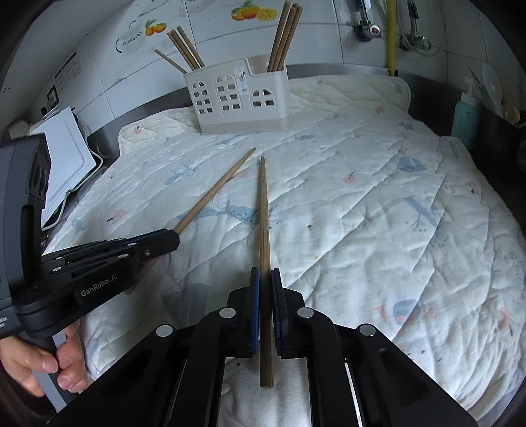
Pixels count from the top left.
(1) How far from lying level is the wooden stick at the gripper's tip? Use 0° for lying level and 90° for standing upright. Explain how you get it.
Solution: Ends: upper (262, 157); lower (267, 388)
Axis, lower to upper (right, down, forward): [-0.01, -0.65, 0.76]
Up: [-0.17, -0.73, -0.67]
Result: 2 degrees
